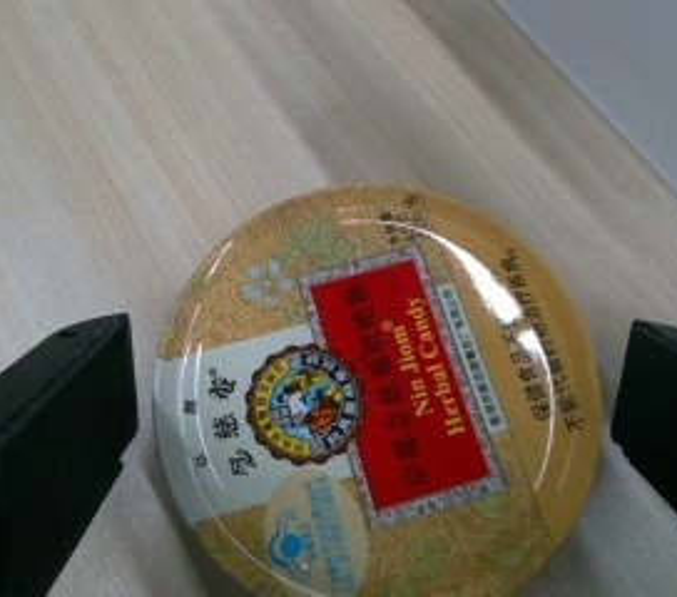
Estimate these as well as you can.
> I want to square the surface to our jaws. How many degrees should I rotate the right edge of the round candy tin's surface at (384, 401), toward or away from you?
Turn it away from me by 1 degree
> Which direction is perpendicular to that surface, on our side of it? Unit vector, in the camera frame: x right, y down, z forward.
[0.03, -0.29, -0.96]
